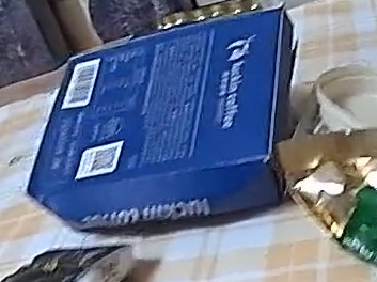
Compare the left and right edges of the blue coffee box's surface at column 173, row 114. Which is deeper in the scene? Left
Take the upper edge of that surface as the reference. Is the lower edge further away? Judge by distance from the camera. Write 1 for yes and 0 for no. 0
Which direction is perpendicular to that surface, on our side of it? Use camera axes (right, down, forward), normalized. (-0.44, -0.57, -0.69)
